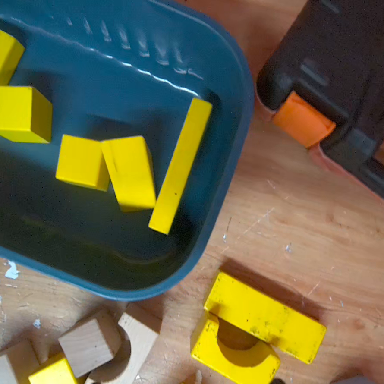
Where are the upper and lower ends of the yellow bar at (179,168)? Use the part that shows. (204,100) and (157,231)
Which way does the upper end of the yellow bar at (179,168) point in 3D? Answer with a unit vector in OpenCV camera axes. x=0.36, y=-0.93, z=0.11
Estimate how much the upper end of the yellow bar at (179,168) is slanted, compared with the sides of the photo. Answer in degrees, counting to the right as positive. 20
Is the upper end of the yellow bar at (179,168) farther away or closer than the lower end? farther away
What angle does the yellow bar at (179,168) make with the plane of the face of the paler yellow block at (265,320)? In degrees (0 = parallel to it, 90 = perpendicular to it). 1°
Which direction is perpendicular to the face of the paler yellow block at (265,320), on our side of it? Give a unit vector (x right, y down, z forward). x=0.00, y=-0.13, z=-0.99
